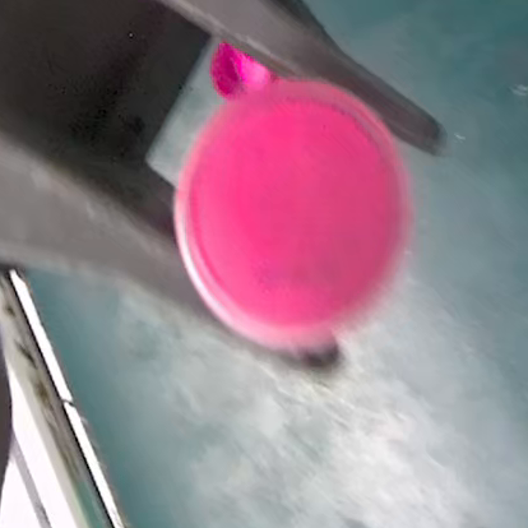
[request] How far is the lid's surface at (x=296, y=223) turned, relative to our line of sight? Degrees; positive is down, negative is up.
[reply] 0
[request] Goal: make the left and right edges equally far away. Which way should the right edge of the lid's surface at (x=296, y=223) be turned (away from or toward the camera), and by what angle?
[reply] 0 degrees
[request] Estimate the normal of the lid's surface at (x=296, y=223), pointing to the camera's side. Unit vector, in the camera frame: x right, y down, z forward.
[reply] x=-0.03, y=0.04, z=-1.00
